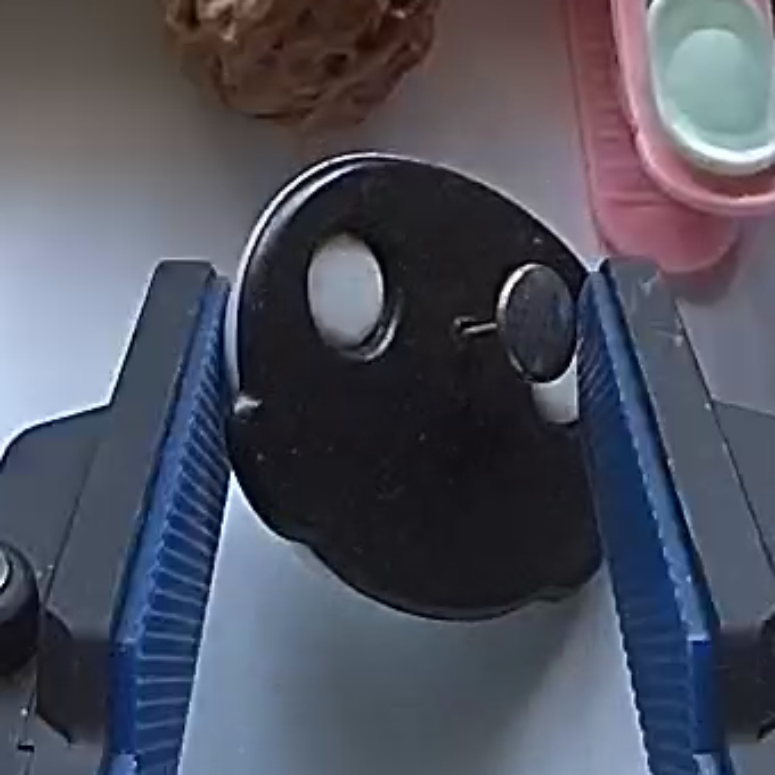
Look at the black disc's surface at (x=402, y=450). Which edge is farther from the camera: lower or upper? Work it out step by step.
Normal (right, down, forward): [0.32, 0.12, -0.94]
Result: Lower

